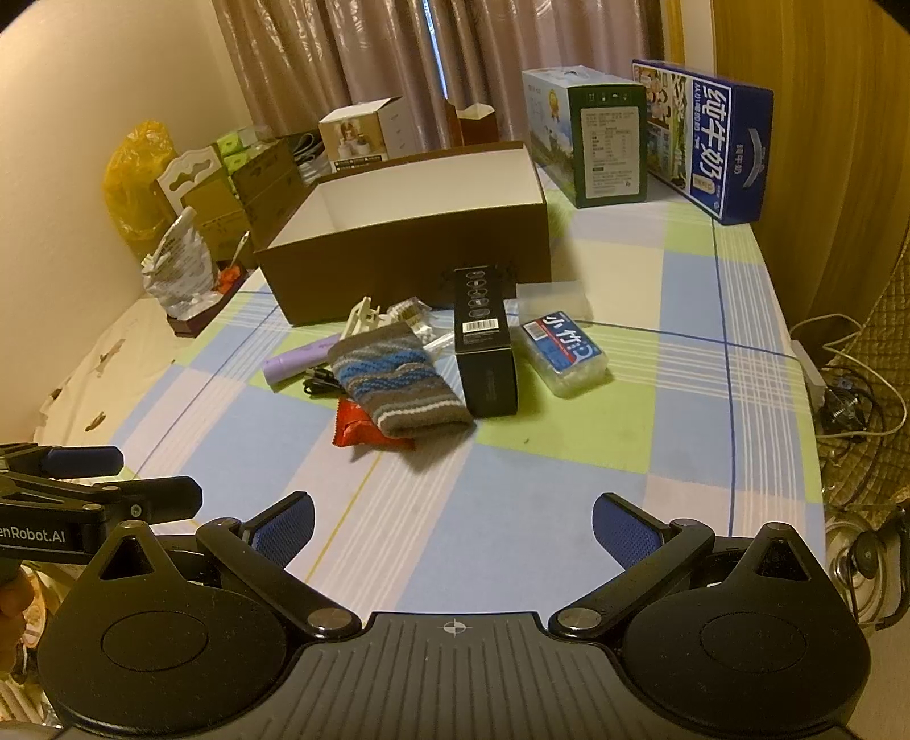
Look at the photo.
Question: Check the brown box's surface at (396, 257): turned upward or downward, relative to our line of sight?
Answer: down

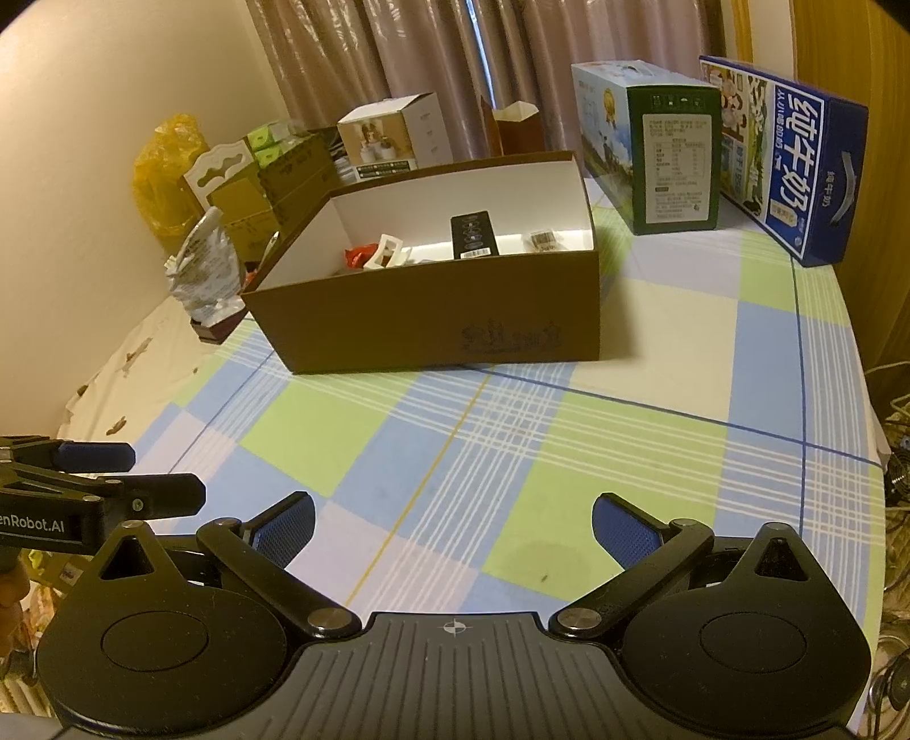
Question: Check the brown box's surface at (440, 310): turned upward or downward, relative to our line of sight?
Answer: down

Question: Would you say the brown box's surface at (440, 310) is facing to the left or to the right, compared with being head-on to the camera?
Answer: left

